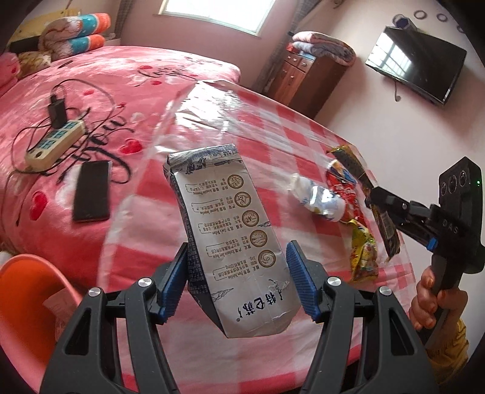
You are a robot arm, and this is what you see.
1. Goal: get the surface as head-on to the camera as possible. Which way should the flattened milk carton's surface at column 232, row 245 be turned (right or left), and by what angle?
Turn it left by 13 degrees
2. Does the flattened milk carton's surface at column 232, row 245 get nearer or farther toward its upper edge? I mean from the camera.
Farther
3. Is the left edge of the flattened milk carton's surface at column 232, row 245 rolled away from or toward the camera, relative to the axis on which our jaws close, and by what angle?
Toward by 14 degrees
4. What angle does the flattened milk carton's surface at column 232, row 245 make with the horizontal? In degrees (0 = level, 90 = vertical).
12 degrees
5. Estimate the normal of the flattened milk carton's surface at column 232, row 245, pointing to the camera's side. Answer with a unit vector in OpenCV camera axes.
(0.28, -0.45, -0.85)
